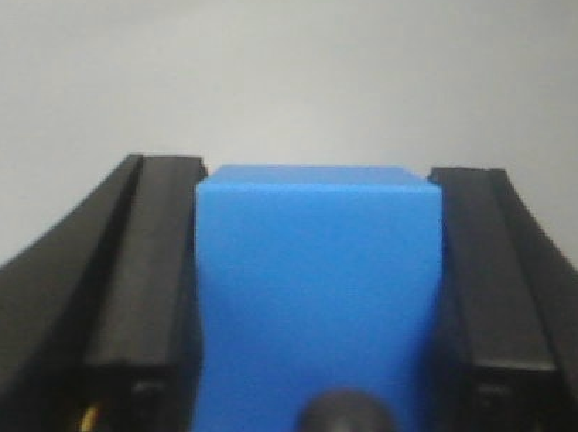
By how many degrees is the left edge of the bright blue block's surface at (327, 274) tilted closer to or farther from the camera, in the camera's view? 4° closer to the camera
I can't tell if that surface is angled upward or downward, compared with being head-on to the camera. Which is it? downward
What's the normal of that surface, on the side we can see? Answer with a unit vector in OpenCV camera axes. (0.01, 0.31, -0.95)
